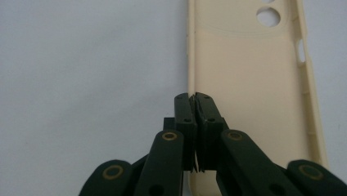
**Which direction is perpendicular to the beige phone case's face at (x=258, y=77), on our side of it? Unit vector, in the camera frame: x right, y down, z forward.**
x=0.00, y=-0.21, z=-0.98

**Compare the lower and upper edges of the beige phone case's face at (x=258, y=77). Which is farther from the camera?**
upper

